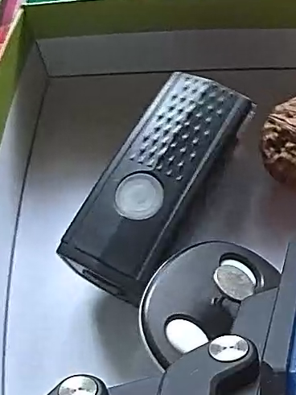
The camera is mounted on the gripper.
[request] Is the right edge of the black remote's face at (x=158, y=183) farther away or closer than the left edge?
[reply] Closer
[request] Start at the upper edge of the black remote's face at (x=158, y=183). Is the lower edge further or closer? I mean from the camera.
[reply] Closer
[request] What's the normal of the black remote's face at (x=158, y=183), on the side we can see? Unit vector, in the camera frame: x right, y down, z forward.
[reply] (-0.17, -0.46, -0.87)
